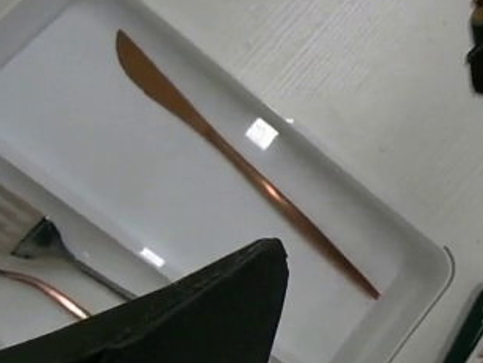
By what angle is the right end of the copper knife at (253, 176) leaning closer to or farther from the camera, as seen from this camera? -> closer by 5°
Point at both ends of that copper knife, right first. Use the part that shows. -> (378, 297) and (110, 37)
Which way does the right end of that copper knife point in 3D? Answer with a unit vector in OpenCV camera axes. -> (0.70, 0.71, -0.08)
